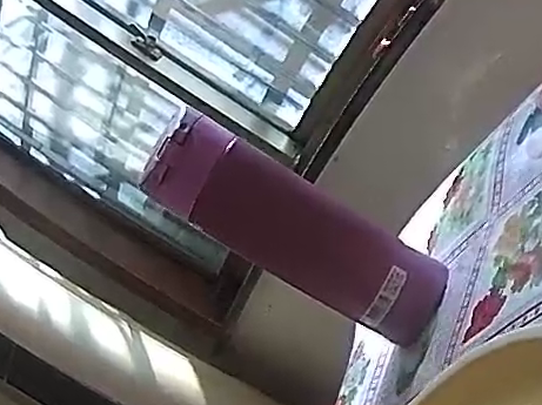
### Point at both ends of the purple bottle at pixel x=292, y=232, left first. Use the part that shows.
x=156, y=145 and x=432, y=316

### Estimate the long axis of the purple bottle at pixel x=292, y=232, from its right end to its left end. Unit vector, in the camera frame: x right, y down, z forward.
(-0.86, -0.52, 0.03)

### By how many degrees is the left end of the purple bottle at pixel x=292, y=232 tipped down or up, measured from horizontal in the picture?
up by 32°

